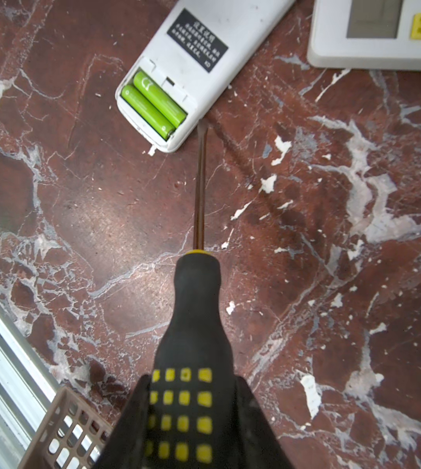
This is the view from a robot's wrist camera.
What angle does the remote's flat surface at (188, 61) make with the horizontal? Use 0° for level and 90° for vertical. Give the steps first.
Normal (right, down, forward): (-0.12, 0.08, -0.99)
Up: (-0.13, 0.05, -0.99)
Result: 2°
